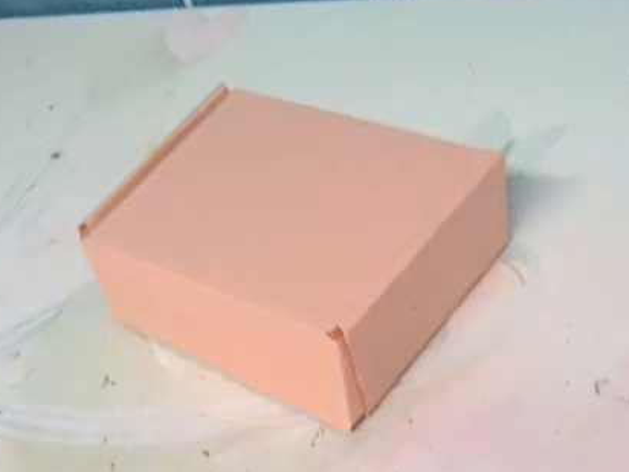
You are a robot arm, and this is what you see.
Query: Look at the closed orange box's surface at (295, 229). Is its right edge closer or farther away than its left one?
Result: Closer.
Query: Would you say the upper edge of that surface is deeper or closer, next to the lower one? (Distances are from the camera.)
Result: Deeper.
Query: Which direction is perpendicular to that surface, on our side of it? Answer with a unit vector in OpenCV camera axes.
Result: x=-0.27, y=-0.77, z=-0.57
